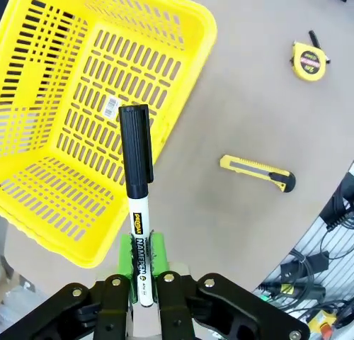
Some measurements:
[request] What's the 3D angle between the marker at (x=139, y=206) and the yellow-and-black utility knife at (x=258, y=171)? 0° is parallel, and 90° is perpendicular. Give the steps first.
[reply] Ends: upper (x=133, y=105); lower (x=144, y=306)
Axis, lower to upper (right, down, forward): x=-0.03, y=-0.99, z=-0.17
Other ends: right (x=295, y=183); left (x=220, y=158)
Other axis, left to right: x=0.95, y=0.29, z=-0.08
Result: 72°.
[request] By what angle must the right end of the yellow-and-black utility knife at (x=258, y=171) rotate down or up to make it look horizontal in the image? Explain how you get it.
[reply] Ends: right (x=295, y=183); left (x=220, y=158)
Result: Turn it 18° up.
